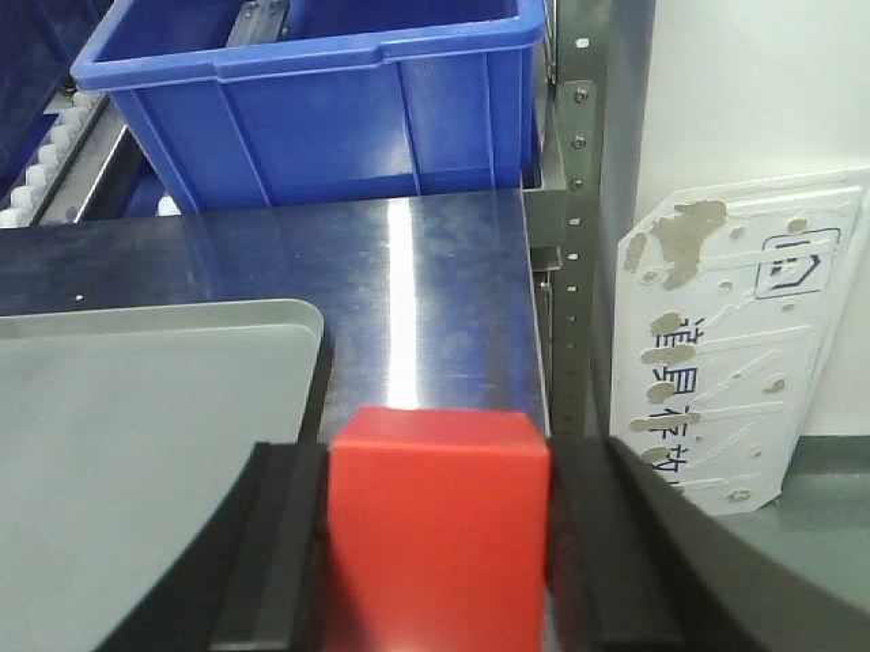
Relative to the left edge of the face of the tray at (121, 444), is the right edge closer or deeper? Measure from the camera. closer
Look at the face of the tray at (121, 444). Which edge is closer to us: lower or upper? lower
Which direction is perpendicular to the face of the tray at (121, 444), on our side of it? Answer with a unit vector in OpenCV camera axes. [-0.16, -0.70, -0.70]
